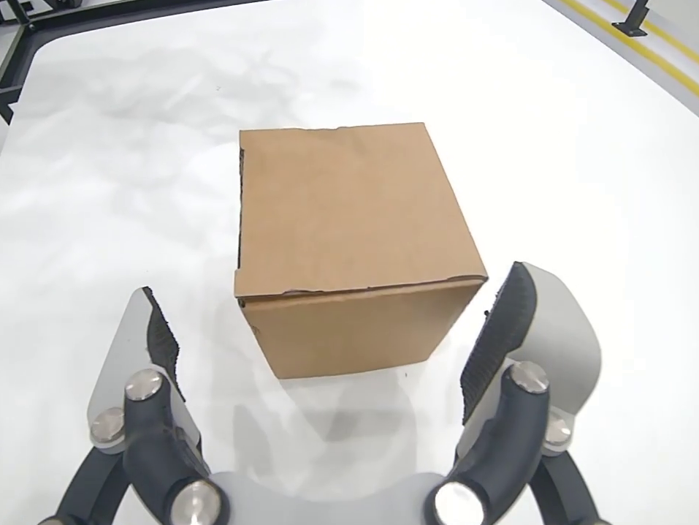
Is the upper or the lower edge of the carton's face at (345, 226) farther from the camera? Upper.
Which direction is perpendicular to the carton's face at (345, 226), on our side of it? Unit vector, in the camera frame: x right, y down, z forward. [0.04, -0.50, -0.87]
